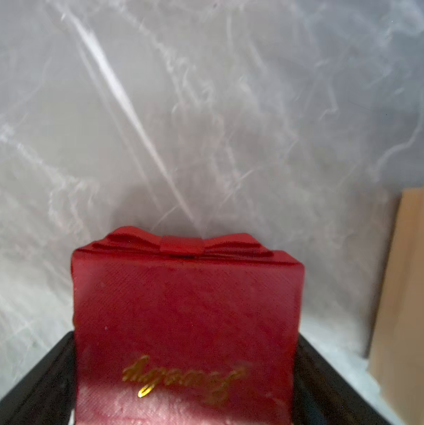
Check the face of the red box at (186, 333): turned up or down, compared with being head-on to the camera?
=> down
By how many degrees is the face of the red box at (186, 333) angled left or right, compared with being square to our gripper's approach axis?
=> 4 degrees left
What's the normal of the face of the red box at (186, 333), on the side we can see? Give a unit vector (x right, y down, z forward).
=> x=0.05, y=0.18, z=-0.98
